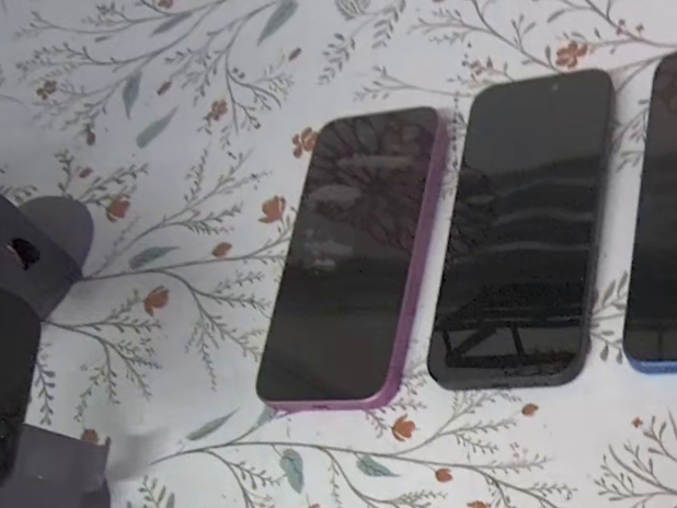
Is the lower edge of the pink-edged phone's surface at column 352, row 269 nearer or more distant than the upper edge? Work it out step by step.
Normal (right, down, forward): (-0.54, -0.56, -0.63)
Result: nearer
